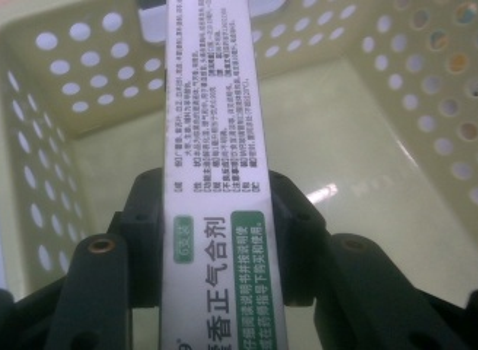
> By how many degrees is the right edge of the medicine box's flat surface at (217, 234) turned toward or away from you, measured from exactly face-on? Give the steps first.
Normal (right, down, forward): [0.12, -0.39, -0.91]
Result: 3° away from me
